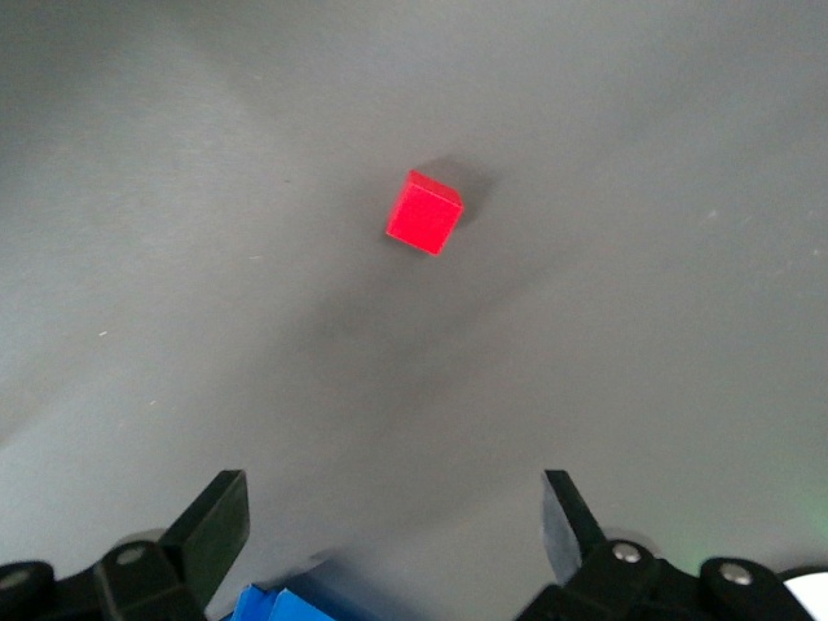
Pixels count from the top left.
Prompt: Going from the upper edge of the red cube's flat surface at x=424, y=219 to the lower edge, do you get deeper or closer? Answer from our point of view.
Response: deeper

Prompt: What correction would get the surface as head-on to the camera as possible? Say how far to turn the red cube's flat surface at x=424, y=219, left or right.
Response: turn it left by 1°

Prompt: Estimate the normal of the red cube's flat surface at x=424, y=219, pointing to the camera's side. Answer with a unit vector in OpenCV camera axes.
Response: x=0.00, y=0.48, z=-0.88

